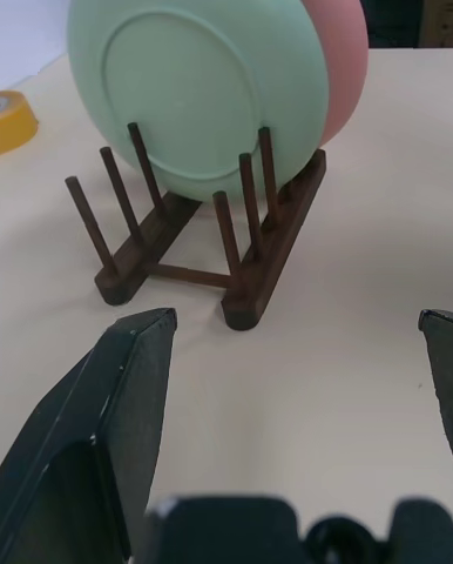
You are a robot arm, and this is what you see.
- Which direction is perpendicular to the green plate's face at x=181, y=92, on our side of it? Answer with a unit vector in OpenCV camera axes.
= [-0.36, 0.69, -0.63]
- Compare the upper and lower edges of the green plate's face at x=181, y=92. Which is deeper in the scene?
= Lower.
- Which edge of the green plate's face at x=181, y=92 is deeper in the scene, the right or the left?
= Left.
